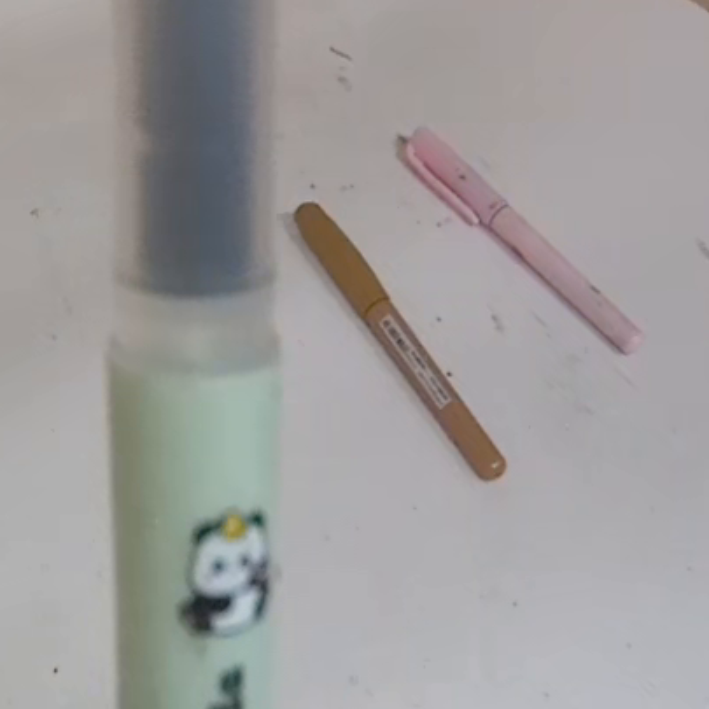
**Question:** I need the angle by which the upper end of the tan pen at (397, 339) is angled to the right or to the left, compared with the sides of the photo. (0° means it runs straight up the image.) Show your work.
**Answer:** Ends: upper (301, 204); lower (497, 477)
Result: 36° to the left

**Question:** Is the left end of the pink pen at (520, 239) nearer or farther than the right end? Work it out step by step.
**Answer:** Ends: left (405, 136); right (639, 346)
Axis, right to left (right, down, forward): [-0.63, -0.64, 0.44]
Result: farther

